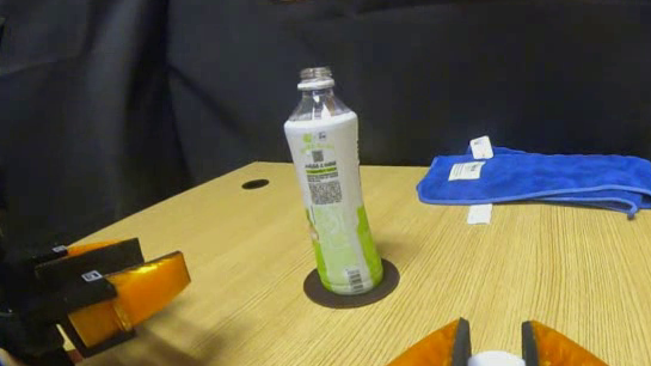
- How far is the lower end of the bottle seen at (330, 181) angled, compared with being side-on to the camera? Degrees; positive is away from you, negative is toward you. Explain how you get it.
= Ends: lower (358, 293); upper (314, 67)
Axis, upper to lower (right, down, forward): [0.17, 0.95, 0.25]
Result: 16
